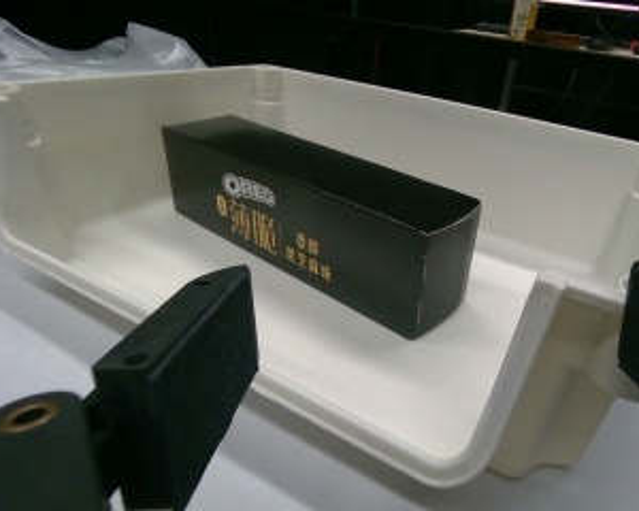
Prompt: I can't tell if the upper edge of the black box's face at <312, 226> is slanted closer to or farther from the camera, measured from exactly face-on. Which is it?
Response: Closer

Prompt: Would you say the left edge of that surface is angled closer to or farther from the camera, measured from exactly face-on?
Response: Farther

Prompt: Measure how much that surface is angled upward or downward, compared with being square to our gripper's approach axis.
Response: 10 degrees down

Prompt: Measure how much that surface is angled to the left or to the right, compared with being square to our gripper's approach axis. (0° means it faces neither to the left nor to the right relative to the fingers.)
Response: 37 degrees left

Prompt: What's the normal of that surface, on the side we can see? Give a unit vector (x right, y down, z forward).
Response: [-0.70, 0.38, -0.60]

